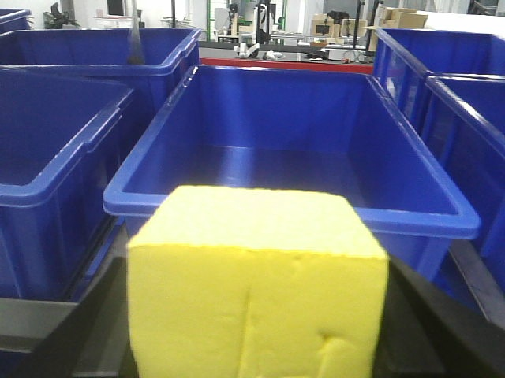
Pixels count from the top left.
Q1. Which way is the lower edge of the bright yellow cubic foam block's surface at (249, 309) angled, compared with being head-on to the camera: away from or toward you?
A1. away from me

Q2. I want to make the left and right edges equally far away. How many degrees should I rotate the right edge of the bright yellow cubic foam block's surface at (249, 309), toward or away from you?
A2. turn it 2 degrees toward me

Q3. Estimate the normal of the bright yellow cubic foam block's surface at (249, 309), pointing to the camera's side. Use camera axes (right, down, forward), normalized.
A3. x=0.03, y=0.30, z=-0.95

